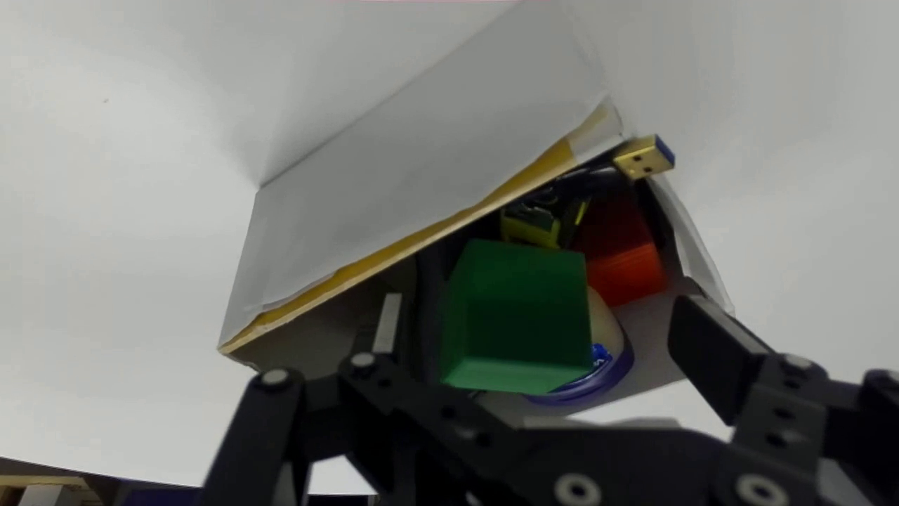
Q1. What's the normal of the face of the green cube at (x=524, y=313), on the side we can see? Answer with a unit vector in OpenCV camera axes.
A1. [0.14, -0.40, -0.91]

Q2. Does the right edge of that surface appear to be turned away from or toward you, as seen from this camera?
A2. away

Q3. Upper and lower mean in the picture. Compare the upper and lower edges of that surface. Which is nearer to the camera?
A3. lower

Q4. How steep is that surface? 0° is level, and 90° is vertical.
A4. 73 degrees

